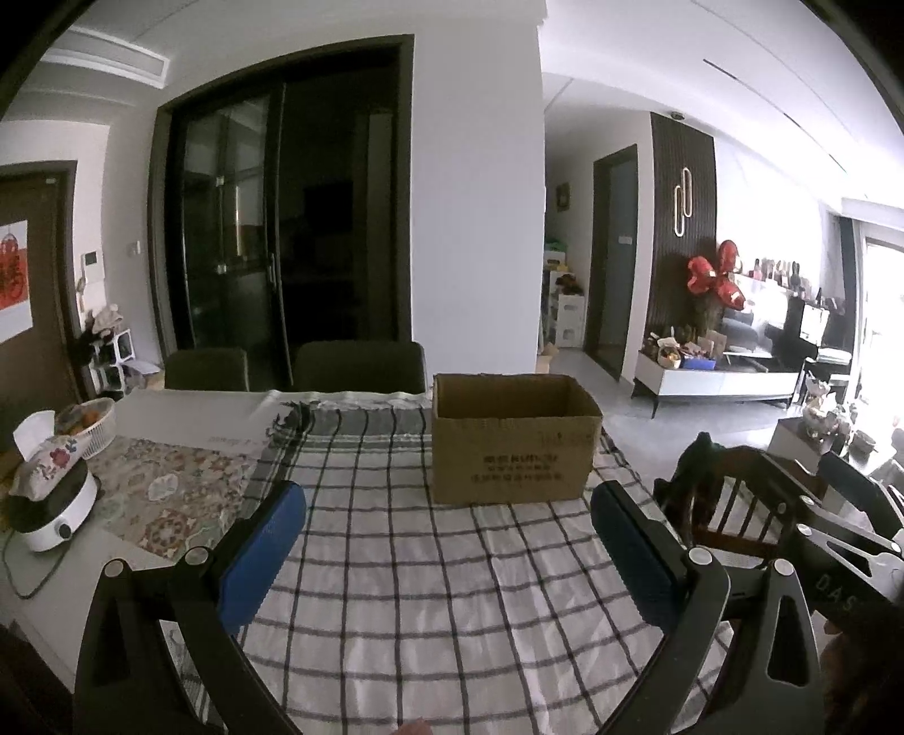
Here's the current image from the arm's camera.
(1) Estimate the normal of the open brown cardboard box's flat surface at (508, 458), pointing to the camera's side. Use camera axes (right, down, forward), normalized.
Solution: x=0.00, y=0.38, z=-0.93
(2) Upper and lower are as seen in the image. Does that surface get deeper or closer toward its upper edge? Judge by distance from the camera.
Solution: closer
